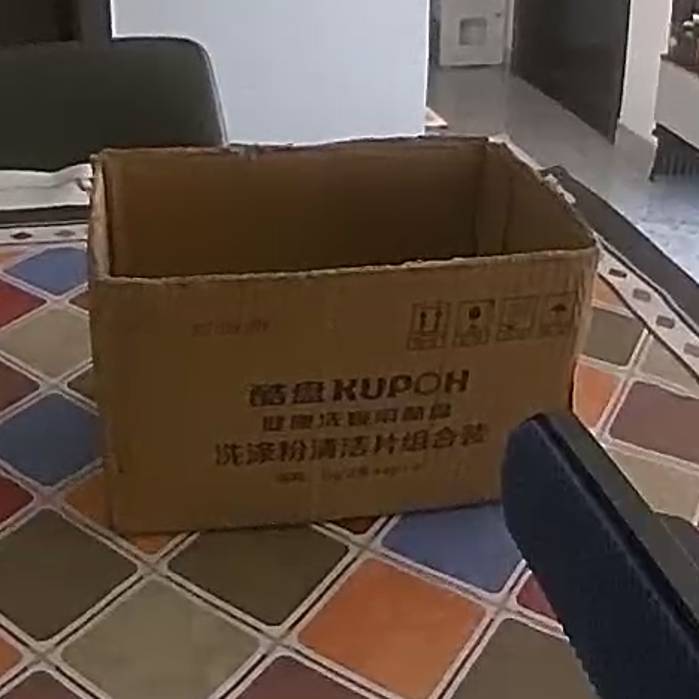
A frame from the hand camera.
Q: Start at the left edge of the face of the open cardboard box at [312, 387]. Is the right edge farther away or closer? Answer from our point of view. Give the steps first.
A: Normal (right, down, forward): [0.20, 0.55, -0.81]
Result: farther away
